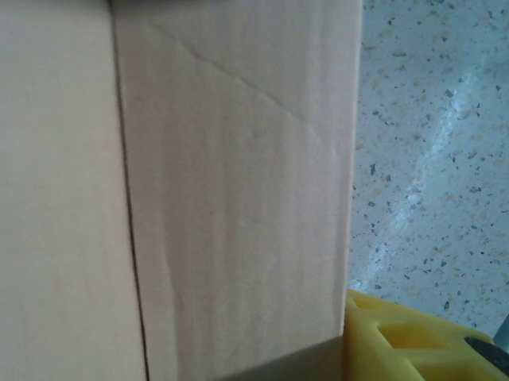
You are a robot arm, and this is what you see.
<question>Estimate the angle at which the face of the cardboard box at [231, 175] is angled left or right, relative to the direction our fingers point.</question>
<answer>Right by 12°</answer>
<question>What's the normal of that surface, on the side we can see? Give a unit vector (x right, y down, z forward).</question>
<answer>x=0.19, y=0.17, z=-0.97</answer>
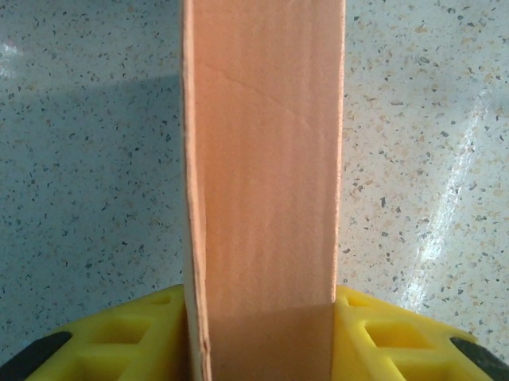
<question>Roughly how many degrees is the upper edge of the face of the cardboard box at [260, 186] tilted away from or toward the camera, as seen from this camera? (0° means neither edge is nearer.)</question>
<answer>Toward the camera by 3°</answer>
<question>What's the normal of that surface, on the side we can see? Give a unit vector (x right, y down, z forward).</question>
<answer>x=0.12, y=0.07, z=-0.99</answer>
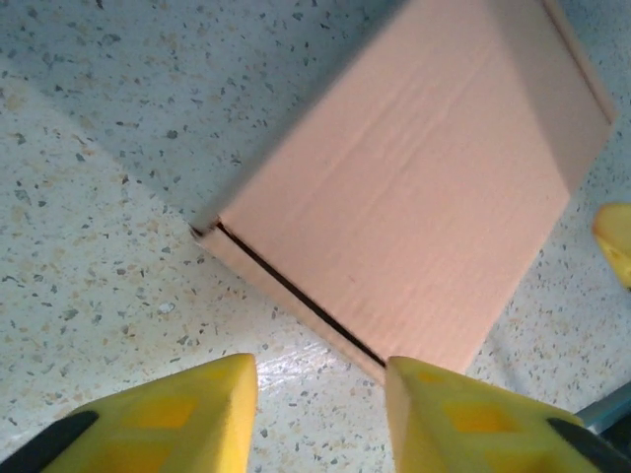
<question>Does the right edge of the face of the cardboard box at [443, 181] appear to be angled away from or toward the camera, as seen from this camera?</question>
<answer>Away from the camera</answer>
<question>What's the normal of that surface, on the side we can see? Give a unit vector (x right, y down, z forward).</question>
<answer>x=0.39, y=0.05, z=-0.92</answer>
